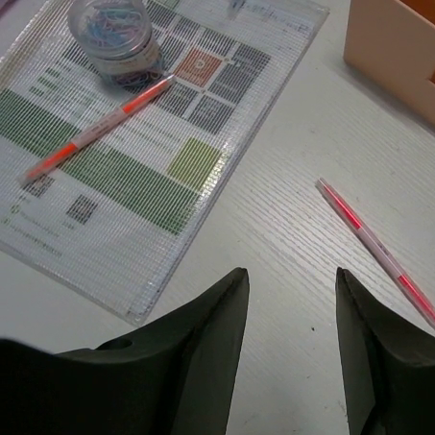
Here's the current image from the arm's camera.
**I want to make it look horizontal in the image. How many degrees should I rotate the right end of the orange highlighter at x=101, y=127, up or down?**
Turn it 34° down

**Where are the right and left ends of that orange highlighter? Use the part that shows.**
x=174, y=77 and x=19, y=183

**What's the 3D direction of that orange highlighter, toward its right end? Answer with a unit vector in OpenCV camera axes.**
[0.78, -0.63, 0.03]

